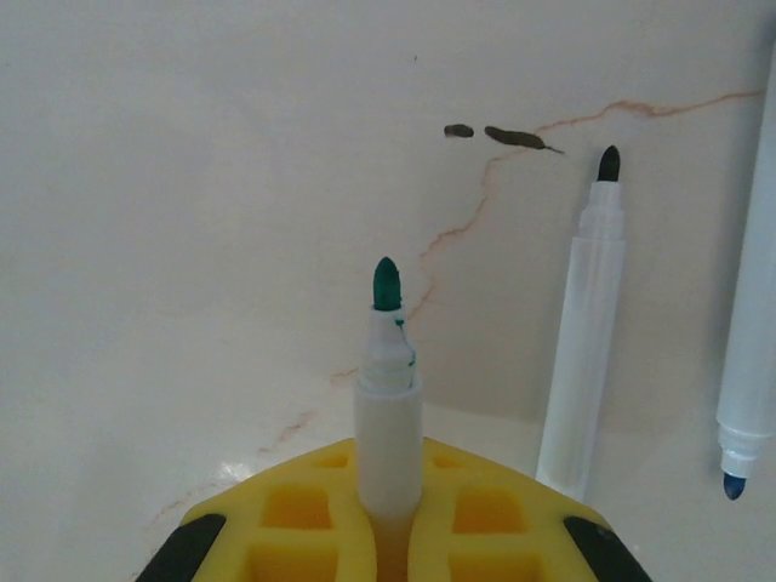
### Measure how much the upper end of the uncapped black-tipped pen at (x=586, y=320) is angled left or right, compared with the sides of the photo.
Right by 9°

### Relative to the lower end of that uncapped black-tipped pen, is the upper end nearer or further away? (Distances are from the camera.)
Nearer

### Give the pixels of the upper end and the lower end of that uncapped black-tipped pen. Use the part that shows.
(x=612, y=146) and (x=558, y=494)

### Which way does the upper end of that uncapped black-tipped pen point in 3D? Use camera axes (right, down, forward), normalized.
(0.06, -0.97, -0.22)

